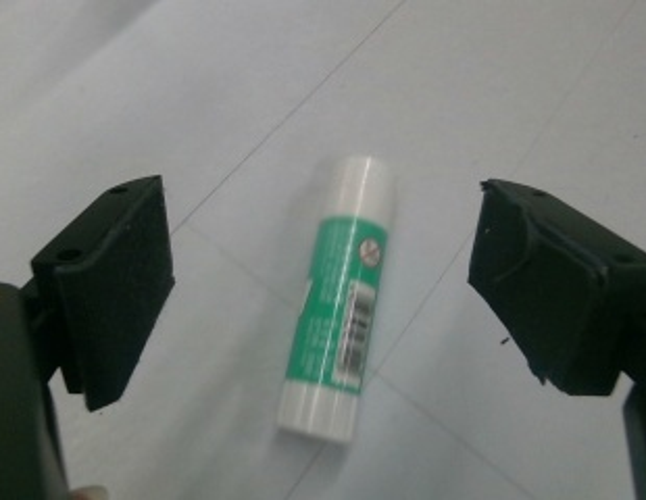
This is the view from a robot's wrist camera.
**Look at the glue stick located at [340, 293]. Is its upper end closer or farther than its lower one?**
Farther.

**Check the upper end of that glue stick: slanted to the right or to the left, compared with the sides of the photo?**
To the right.

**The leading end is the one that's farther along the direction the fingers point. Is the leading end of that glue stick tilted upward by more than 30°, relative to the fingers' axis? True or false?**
True.

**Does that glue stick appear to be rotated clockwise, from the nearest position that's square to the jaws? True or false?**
True.

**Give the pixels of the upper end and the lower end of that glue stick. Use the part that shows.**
[369, 157] and [310, 435]

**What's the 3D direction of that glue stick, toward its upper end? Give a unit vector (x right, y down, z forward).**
x=0.21, y=-0.91, z=0.36

